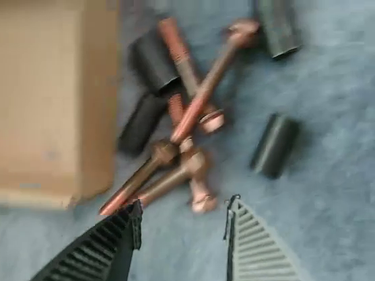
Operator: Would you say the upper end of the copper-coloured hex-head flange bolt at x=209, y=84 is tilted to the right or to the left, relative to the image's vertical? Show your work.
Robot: Ends: upper x=250, y=17; lower x=174, y=142
Result: To the right.
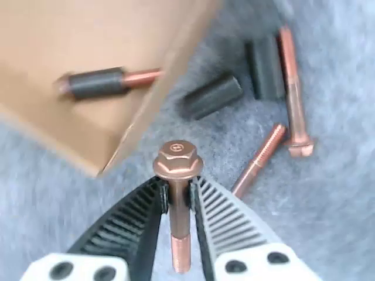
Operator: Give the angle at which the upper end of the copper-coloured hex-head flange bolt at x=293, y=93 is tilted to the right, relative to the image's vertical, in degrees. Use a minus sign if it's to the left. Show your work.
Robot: Ends: upper x=285, y=26; lower x=301, y=157
Result: -7
